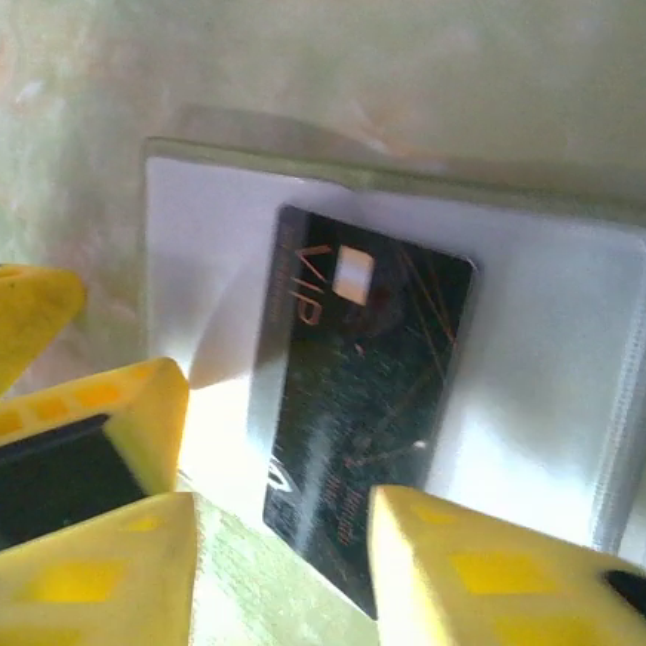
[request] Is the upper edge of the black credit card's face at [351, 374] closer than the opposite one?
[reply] Yes.
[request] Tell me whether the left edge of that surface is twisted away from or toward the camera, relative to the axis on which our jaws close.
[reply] Away from the camera.
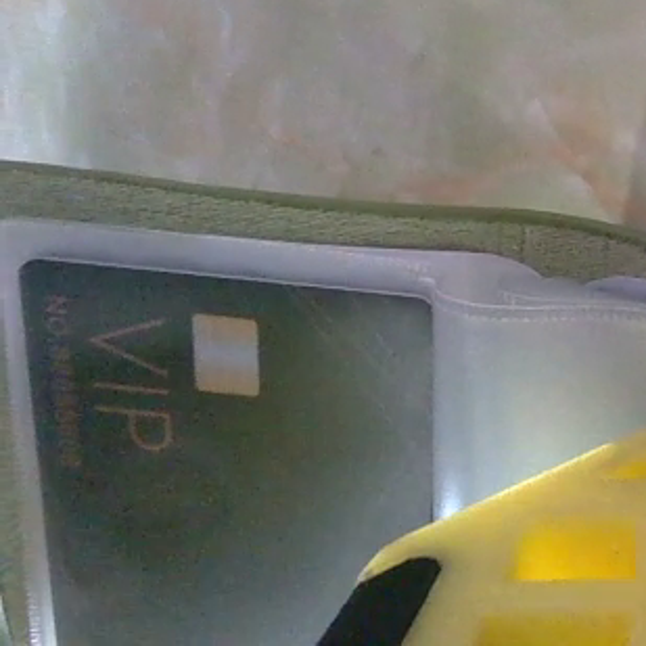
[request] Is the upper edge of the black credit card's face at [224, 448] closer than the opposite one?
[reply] Yes.
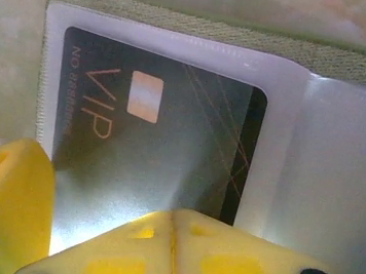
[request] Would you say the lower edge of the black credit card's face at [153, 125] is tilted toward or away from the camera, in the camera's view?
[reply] Away from the camera.
